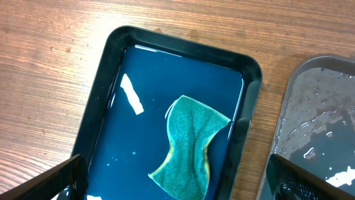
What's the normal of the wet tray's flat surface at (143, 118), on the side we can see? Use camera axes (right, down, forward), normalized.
x=-0.08, y=-0.06, z=-1.00

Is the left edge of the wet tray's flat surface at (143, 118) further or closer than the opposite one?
further

